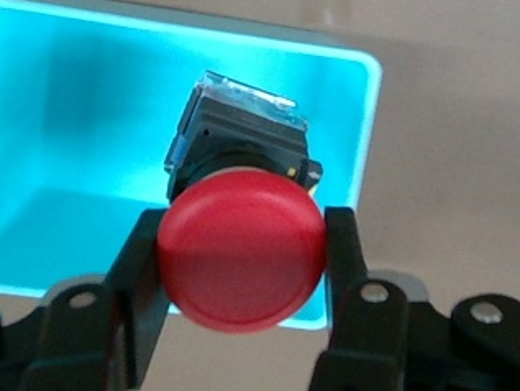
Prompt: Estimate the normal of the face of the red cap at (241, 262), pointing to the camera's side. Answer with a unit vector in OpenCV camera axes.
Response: (0.00, 0.38, -0.93)

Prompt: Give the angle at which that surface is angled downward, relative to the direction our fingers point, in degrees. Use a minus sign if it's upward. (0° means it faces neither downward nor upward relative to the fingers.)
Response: 1

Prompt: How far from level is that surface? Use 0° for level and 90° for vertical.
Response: 3 degrees

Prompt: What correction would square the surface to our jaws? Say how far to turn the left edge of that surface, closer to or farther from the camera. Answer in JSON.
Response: {"turn": "farther", "degrees": 3}

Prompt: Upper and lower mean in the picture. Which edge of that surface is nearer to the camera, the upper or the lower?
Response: The upper edge

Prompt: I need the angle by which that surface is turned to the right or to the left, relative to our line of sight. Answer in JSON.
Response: {"direction": "left", "degrees": 1}

